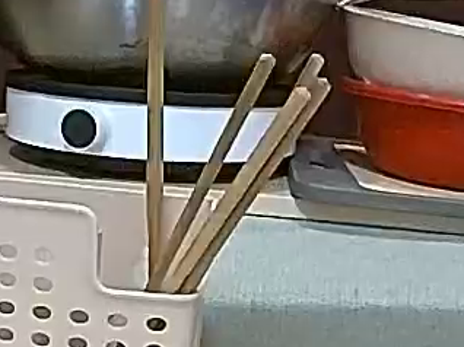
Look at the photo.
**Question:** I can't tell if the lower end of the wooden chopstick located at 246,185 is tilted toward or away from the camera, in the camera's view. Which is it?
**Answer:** Away.

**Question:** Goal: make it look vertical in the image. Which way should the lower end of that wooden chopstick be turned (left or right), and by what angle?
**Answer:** Turn it right by 35°.

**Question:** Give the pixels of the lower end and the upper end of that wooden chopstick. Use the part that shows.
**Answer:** 170,293 and 321,77

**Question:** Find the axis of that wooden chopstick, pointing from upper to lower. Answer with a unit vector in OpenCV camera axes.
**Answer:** [-0.46, 0.68, 0.57]

